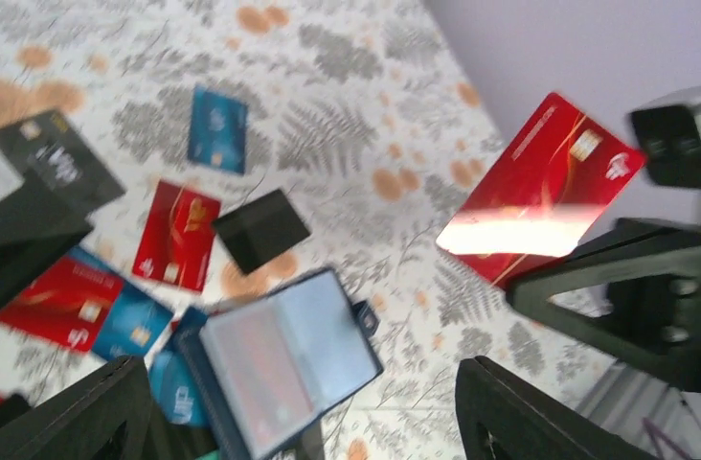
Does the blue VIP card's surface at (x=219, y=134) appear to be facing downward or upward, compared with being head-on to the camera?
Upward
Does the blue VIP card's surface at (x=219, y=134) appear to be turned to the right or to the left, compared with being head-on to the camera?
To the right
